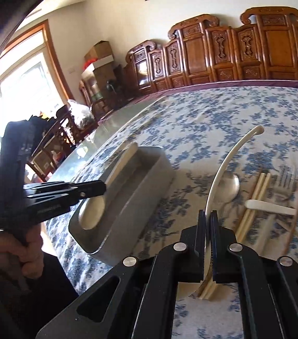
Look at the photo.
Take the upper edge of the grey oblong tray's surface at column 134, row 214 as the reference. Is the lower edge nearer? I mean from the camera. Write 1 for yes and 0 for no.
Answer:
0
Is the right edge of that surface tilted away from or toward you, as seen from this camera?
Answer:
away from me
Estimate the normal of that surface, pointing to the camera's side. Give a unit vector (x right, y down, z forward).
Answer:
x=0.71, y=0.09, z=-0.70
